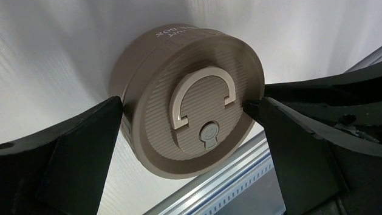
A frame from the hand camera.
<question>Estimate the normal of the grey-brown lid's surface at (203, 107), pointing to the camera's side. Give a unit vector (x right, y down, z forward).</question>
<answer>(0.51, 0.45, -0.73)</answer>
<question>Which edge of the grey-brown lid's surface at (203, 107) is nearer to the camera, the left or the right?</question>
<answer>Left.</answer>
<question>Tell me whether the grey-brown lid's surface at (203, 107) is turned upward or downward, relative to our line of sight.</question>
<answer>Down.</answer>
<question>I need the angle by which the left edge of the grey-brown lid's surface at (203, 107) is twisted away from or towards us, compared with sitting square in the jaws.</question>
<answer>Towards by 31 deg.</answer>
